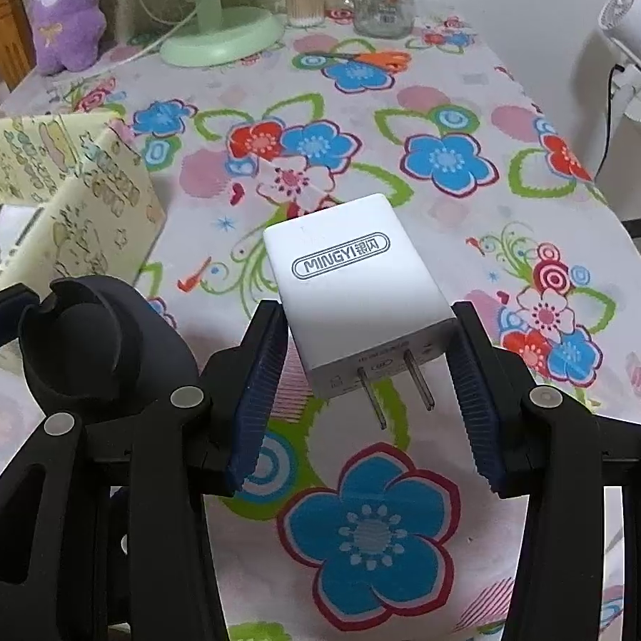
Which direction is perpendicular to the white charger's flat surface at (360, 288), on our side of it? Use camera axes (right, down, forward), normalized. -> x=-0.11, y=-0.41, z=-0.90
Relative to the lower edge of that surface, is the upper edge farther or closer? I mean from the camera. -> farther
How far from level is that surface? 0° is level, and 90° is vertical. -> 7 degrees
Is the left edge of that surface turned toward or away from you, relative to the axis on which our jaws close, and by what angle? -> away from me by 2 degrees
